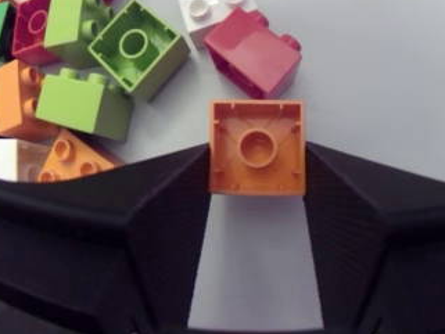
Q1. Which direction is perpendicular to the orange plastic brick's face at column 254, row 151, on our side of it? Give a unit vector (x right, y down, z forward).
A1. (-0.13, 0.08, -0.99)

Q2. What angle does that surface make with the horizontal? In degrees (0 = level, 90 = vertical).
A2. 5°

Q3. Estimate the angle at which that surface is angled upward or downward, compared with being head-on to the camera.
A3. down by 2°

